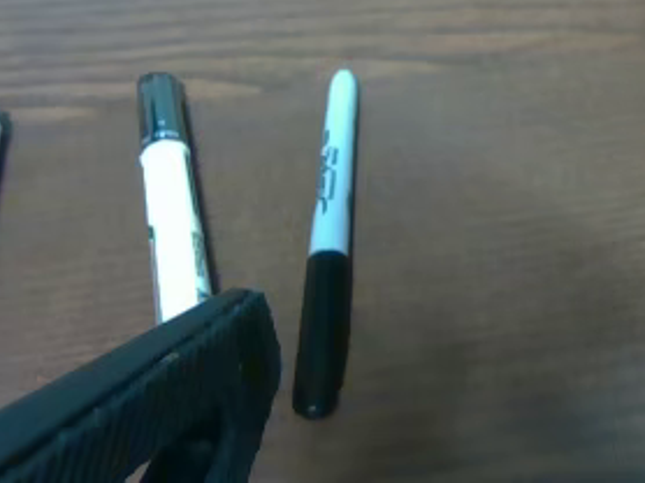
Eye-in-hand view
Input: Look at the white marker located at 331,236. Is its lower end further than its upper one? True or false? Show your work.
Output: Ends: lower 319,416; upper 343,70
Axis, upper to lower (right, down, forward): [-0.03, 0.87, -0.50]
Result: false
